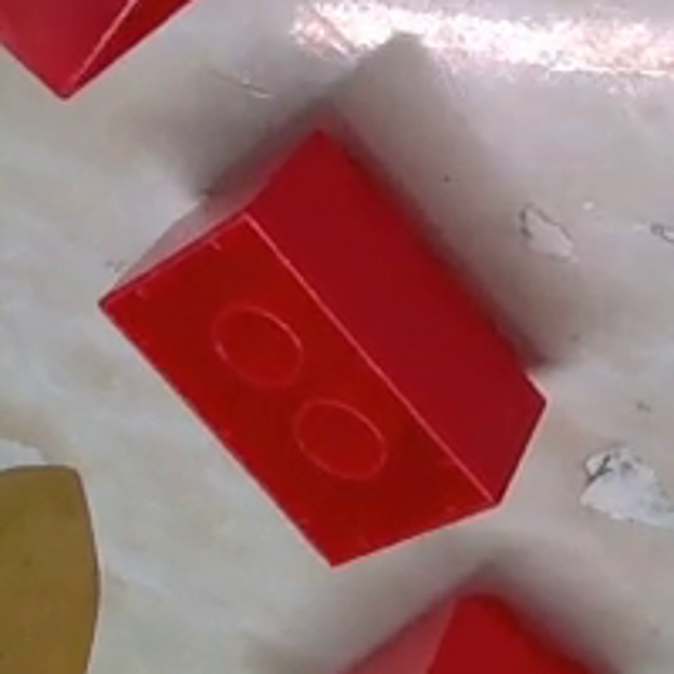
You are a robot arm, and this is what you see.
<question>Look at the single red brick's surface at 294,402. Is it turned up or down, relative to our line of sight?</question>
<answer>down</answer>
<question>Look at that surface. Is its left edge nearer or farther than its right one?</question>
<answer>farther</answer>
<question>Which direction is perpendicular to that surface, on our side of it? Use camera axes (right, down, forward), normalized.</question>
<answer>x=-0.41, y=0.60, z=-0.69</answer>
